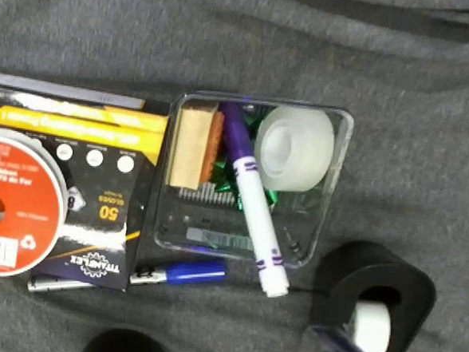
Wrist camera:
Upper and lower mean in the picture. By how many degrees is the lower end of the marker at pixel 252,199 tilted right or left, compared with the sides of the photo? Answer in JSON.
{"direction": "right", "degrees": 15}

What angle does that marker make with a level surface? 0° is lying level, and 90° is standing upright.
39 degrees

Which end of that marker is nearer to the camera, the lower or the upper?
The lower end

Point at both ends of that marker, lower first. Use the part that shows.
279,296 and 226,100

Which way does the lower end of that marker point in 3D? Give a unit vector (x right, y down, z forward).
x=0.25, y=0.88, z=-0.40

